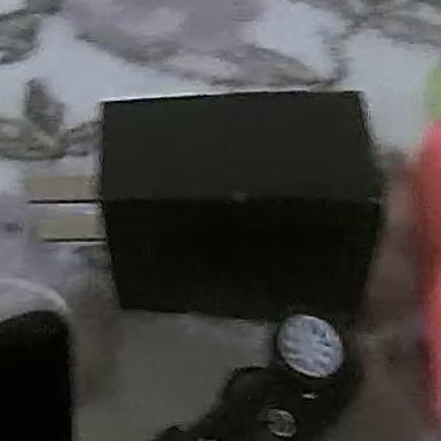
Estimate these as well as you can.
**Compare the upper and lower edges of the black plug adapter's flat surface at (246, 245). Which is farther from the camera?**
lower

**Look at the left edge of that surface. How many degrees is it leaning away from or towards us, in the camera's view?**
away by 1°

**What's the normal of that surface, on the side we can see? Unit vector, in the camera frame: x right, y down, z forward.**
(-0.02, 0.75, -0.66)

